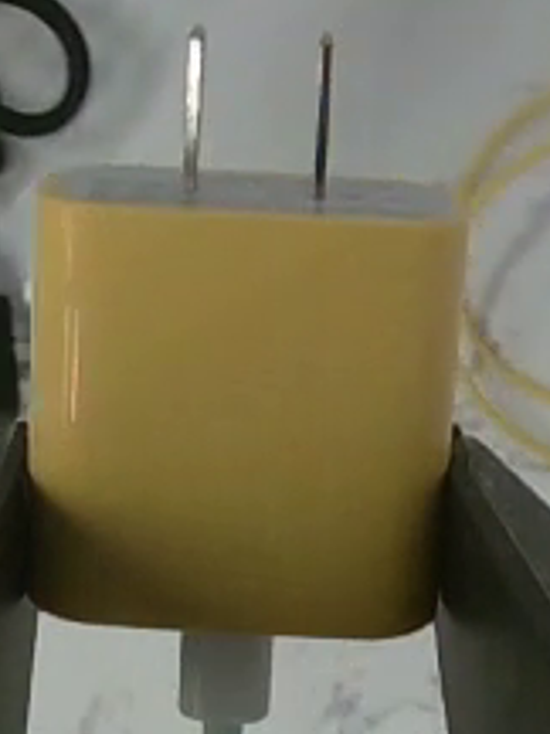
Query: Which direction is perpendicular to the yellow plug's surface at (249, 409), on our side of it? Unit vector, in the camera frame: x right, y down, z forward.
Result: [0.04, 0.24, -0.97]
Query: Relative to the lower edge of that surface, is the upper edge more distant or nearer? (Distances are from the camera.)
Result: nearer
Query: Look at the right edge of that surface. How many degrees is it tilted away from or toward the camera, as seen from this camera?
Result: 1 degree away
